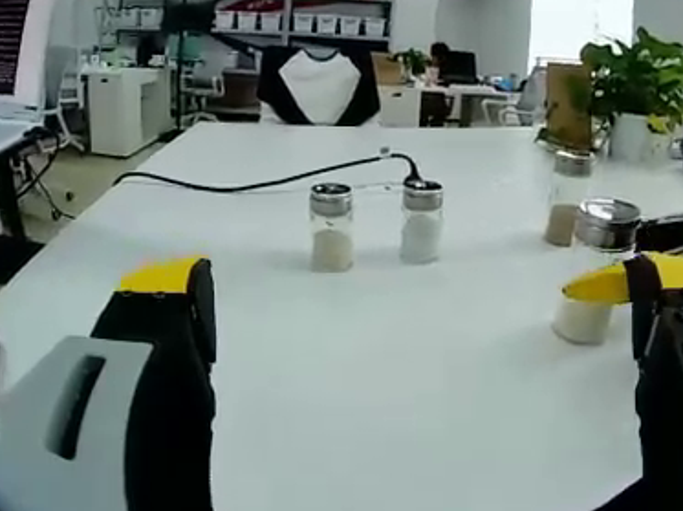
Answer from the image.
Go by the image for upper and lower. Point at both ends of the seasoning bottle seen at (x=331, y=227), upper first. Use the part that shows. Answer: (x=329, y=183) and (x=334, y=270)
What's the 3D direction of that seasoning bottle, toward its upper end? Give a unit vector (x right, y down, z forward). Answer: [-0.03, -0.88, -0.47]
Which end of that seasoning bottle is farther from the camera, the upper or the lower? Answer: Lower.
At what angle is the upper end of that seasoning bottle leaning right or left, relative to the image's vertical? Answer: Left by 3 deg.
